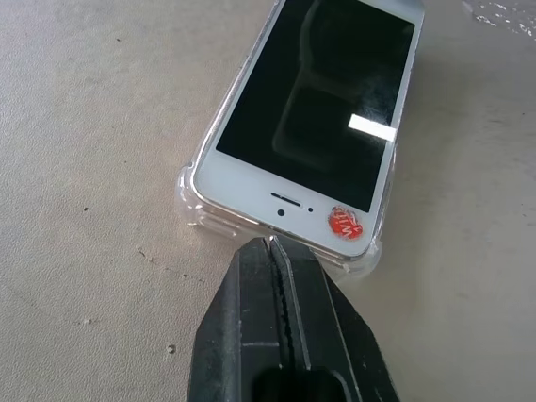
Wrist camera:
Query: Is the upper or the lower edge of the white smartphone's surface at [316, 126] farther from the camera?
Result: the upper edge
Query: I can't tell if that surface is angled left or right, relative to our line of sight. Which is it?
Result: right
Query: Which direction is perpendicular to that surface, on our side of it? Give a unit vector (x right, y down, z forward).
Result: [0.21, -0.42, -0.88]
